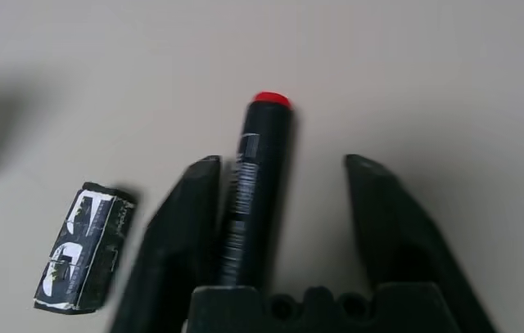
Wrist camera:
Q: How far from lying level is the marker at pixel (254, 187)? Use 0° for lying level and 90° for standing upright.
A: 4 degrees
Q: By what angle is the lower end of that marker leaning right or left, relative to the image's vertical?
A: Left by 11 degrees
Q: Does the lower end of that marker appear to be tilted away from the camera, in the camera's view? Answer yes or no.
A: No
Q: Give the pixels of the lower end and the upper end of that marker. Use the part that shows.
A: (235, 287) and (272, 92)
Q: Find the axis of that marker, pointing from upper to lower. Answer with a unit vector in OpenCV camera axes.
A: (-0.16, 0.90, -0.40)
